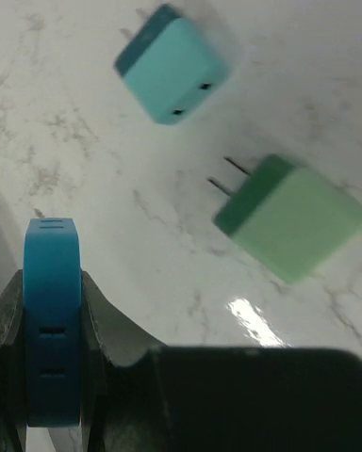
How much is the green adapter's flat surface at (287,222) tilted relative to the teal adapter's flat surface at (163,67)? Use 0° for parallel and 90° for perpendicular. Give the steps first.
Normal (right, down, forward): x=-0.39, y=0.15, z=-0.91
Other normal: x=-0.38, y=0.19, z=-0.91
Result: 2 deg
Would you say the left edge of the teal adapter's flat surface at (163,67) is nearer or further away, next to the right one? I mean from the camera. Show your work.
Normal (right, down, forward): x=-0.38, y=0.19, z=-0.91
Result: further away
